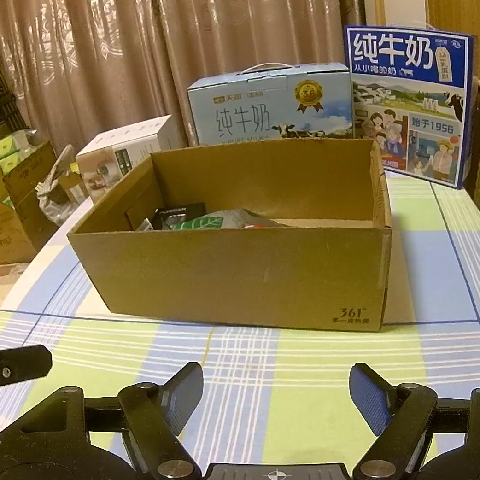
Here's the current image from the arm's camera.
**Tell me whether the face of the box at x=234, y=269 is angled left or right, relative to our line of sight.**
left

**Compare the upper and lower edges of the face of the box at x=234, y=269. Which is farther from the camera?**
the lower edge

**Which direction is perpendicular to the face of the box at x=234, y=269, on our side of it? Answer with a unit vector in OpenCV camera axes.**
[-0.25, 0.61, -0.75]

